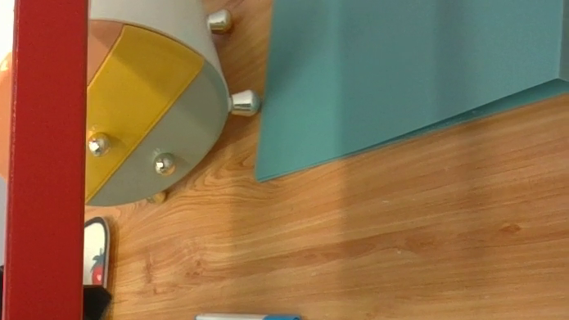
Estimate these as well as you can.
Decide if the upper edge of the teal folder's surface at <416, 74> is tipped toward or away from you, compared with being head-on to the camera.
away from me
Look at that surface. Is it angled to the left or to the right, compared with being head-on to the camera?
to the left
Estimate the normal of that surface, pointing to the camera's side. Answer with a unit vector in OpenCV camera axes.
(-0.75, -0.26, -0.60)
